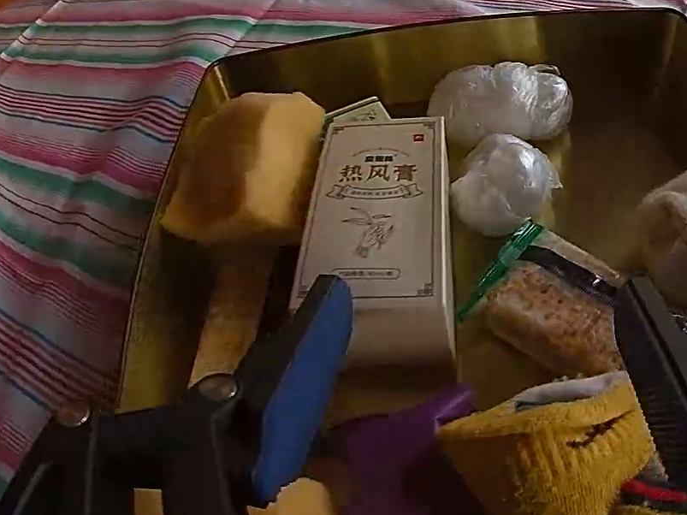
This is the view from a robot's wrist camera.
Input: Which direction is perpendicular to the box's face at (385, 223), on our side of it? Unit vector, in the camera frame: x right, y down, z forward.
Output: (-0.19, -0.59, -0.78)
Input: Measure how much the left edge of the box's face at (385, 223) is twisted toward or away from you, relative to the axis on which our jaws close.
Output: Away from me by 1 degree.
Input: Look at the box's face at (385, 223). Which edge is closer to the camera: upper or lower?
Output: The lower edge.
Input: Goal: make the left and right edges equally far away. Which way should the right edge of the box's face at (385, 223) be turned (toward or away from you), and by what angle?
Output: Turn it away from me by 10 degrees.
